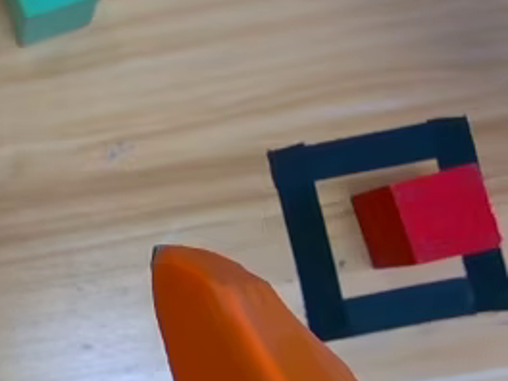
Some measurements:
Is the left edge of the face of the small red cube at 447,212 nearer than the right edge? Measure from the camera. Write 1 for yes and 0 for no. 1
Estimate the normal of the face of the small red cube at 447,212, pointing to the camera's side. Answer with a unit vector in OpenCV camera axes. [0.38, -0.15, -0.91]
